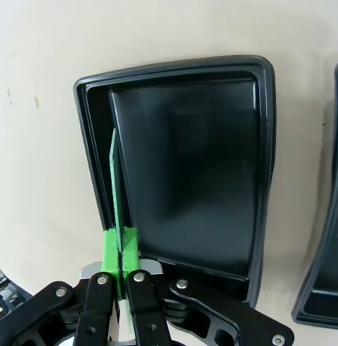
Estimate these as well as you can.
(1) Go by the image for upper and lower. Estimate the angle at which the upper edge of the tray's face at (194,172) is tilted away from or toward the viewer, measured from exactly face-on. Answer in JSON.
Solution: {"direction": "toward", "degrees": 23}
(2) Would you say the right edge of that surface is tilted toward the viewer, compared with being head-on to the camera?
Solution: Yes
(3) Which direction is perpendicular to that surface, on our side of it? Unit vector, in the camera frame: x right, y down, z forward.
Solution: x=-0.43, y=0.36, z=-0.83
